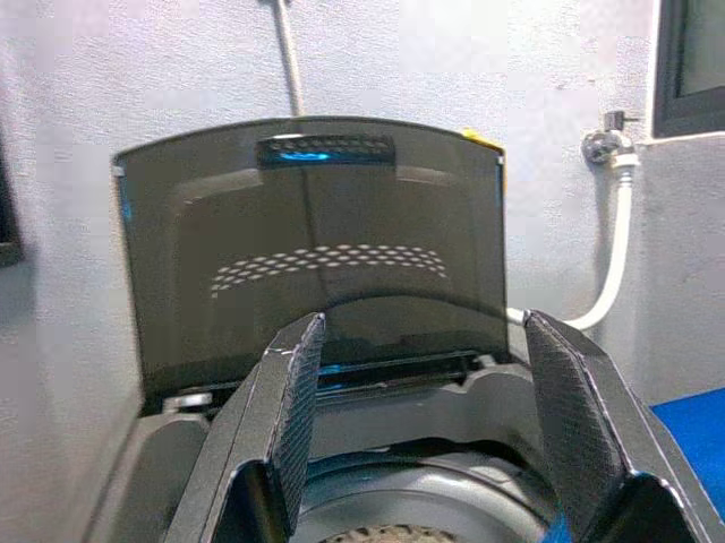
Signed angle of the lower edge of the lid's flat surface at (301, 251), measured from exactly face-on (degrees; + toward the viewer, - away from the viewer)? -6
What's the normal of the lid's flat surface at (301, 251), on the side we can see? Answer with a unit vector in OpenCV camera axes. x=0.24, y=0.14, z=-0.96
